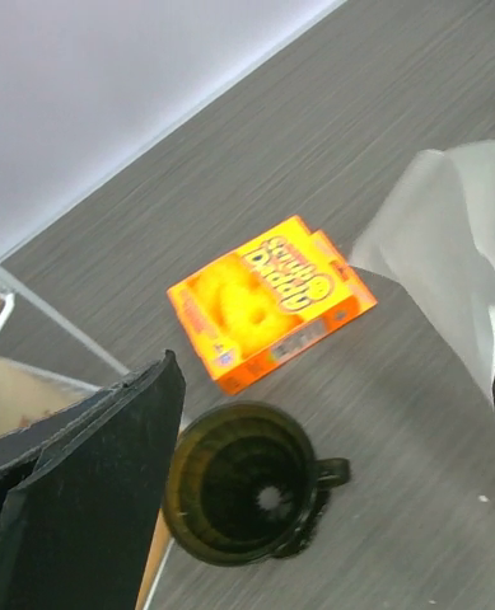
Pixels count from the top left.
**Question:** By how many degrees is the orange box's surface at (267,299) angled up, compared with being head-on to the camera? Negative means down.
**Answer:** 29

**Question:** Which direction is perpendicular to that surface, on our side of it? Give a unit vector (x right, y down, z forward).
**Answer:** x=-0.28, y=-0.46, z=-0.84

